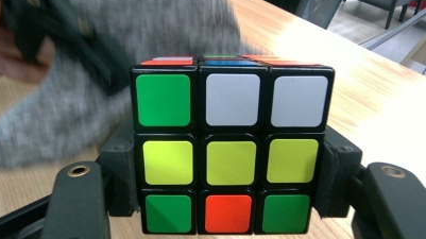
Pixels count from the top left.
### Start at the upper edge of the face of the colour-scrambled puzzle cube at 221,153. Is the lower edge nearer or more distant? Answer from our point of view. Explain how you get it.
Normal (right, down, forward): (0.07, 0.29, -0.95)
Result: More distant

